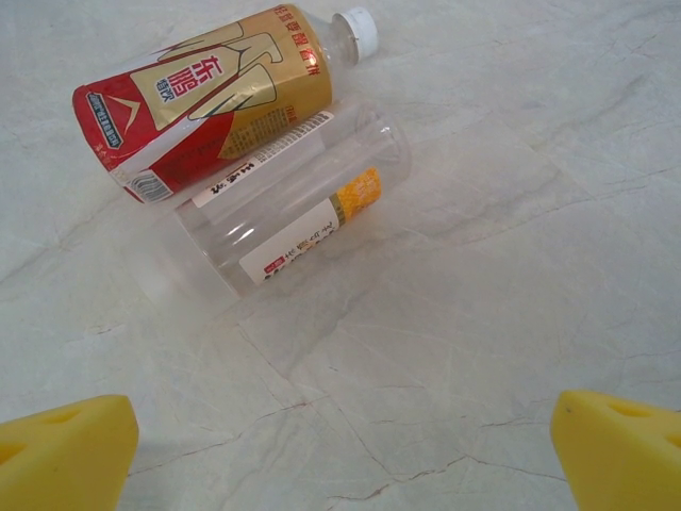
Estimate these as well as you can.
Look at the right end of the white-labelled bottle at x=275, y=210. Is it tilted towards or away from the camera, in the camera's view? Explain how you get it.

Ends: right x=396, y=124; left x=150, y=299
Axis, left to right (right, down, forward): x=0.78, y=-0.59, z=0.19
Result: Away

